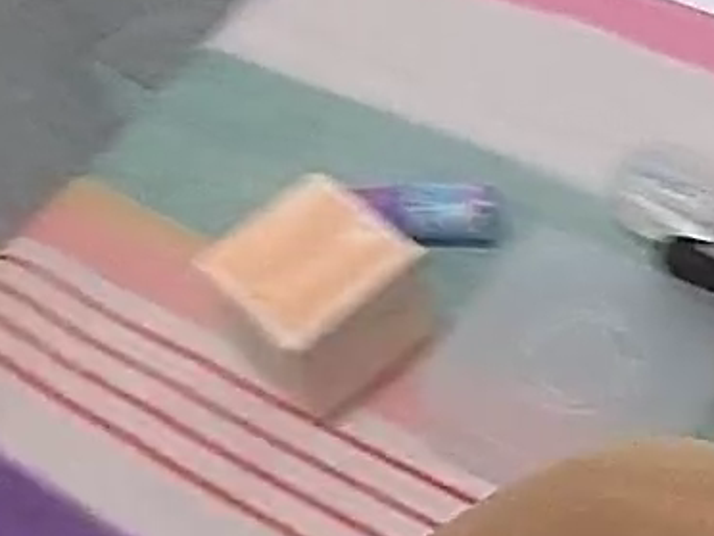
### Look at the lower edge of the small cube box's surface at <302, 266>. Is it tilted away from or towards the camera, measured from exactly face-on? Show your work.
Normal (right, down, forward): (-0.18, -0.59, -0.78)
Result: towards the camera

